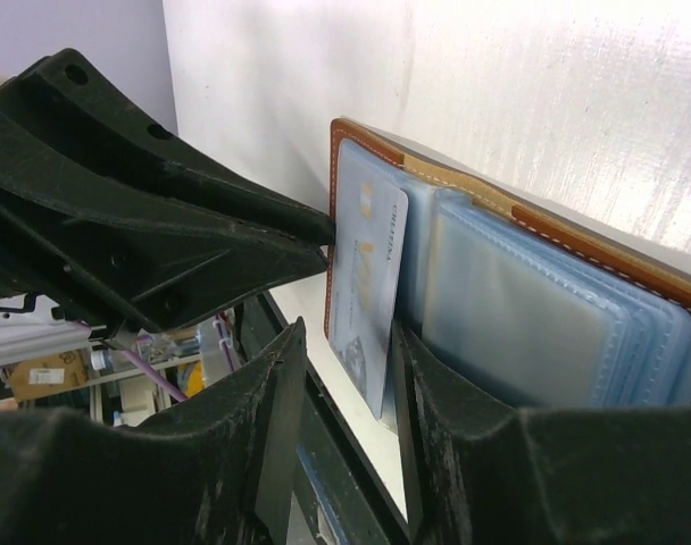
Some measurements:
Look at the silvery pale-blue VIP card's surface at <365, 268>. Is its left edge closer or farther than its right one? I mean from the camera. Farther.
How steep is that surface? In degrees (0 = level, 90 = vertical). 3 deg.
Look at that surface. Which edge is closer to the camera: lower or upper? The upper edge.
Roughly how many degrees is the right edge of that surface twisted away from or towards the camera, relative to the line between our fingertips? 64 deg towards the camera.
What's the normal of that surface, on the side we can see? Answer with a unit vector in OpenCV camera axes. (-0.92, 0.13, -0.37)
